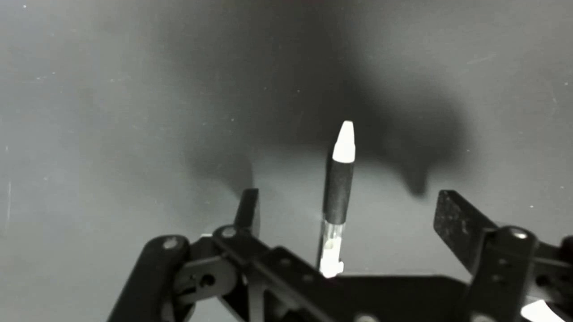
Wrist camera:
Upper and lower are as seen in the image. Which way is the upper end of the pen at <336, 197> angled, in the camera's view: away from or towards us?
Towards us
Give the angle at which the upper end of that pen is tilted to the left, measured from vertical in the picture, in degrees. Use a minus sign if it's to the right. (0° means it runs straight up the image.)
-7
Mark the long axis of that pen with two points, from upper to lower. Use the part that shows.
<345, 120> and <326, 277>
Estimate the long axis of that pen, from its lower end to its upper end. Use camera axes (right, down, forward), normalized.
(0.04, -0.91, -0.40)
